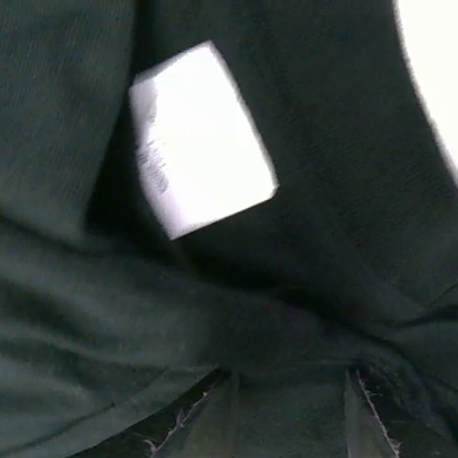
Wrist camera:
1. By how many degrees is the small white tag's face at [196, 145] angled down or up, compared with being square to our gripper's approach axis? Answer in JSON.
{"direction": "up", "degrees": 13}
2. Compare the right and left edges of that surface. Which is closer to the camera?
the right edge
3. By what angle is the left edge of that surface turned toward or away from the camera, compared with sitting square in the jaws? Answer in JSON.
{"direction": "away", "degrees": 1}
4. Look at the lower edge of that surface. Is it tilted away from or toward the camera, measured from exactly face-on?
away
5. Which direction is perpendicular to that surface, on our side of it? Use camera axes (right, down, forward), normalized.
x=-0.16, y=0.47, z=-0.87
